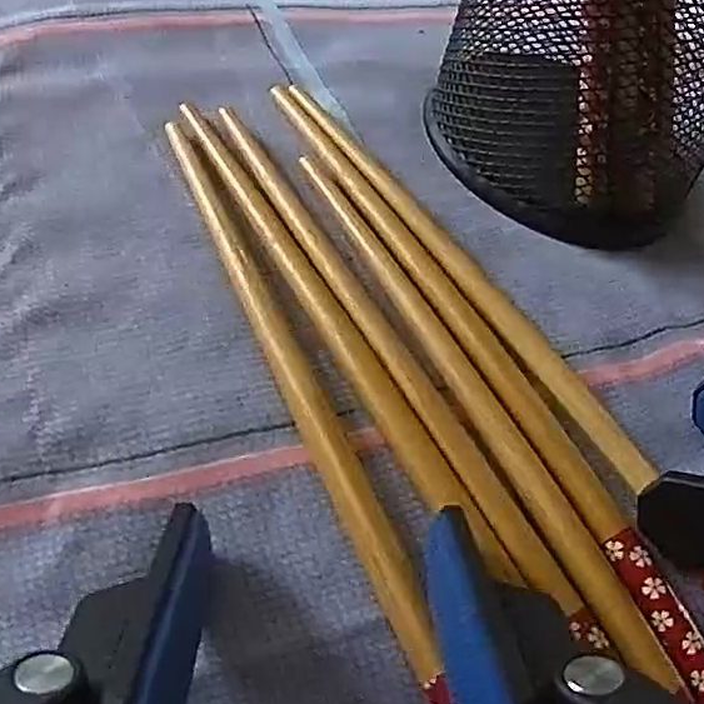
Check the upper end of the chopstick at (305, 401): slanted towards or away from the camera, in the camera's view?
Away from the camera.
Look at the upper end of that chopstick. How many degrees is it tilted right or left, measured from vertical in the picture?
26 degrees left.
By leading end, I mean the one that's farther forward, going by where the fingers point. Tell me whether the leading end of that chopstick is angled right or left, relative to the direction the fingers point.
Left.
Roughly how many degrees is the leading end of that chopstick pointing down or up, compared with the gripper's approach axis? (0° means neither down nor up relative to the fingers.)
39 degrees up.
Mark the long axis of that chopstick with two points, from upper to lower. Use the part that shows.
(170, 122) and (442, 677)
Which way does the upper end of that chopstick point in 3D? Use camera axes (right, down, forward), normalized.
[-0.42, -0.76, 0.50]
